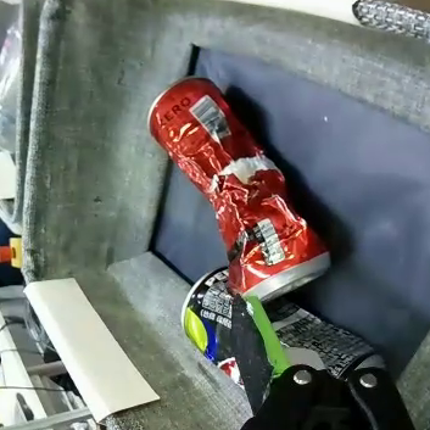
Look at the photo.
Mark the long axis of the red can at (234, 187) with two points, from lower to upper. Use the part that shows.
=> (294, 290) and (169, 88)
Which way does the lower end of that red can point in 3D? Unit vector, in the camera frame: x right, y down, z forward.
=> (0.46, 0.80, -0.38)
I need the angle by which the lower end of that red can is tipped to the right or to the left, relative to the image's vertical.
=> right by 32°
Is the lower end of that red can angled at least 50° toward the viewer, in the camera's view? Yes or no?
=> no
